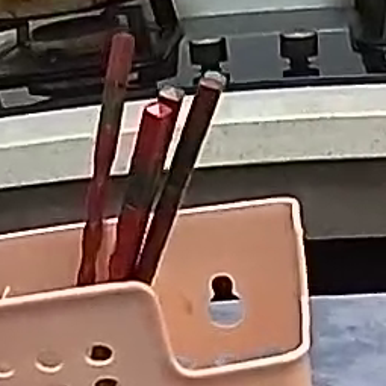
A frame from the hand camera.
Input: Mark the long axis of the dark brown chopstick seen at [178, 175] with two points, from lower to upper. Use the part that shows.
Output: [141, 281] and [216, 71]
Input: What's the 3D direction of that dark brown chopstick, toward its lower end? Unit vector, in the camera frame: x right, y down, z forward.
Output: (-0.30, 0.83, 0.48)
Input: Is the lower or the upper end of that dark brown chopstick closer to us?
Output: upper
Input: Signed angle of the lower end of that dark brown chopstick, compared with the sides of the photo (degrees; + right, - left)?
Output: -20
